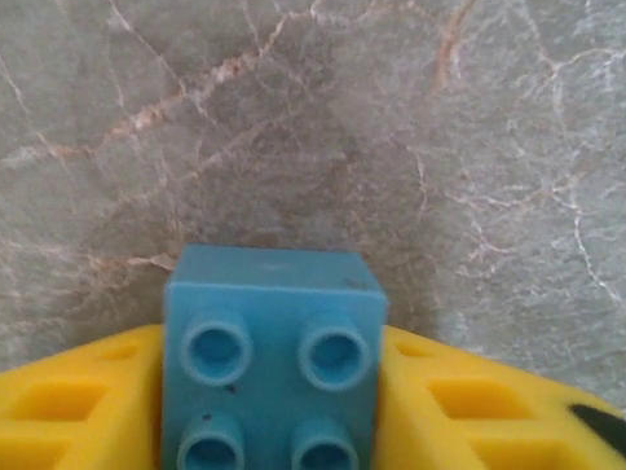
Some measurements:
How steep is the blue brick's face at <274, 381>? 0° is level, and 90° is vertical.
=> 5°
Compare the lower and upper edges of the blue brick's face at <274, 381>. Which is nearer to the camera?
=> upper
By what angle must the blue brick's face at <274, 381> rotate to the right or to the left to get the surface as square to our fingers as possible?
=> turn it 6° left
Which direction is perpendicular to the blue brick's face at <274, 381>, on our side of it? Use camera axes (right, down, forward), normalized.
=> x=0.17, y=0.19, z=-0.97
